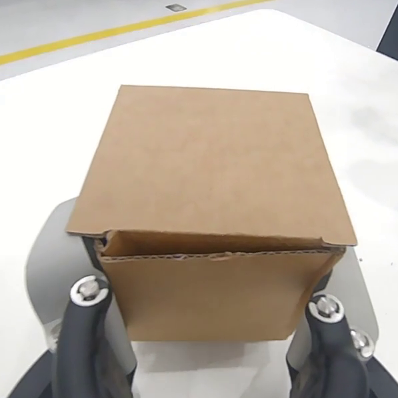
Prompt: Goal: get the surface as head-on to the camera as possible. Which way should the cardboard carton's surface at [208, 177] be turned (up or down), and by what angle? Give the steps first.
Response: Normal (right, down, forward): x=0.02, y=-0.66, z=-0.75
Result: turn it down by 45°

